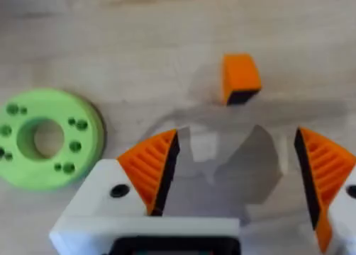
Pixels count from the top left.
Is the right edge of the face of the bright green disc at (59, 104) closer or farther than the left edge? Closer
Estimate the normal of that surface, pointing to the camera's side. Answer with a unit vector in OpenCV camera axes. (-0.12, -0.04, -0.99)
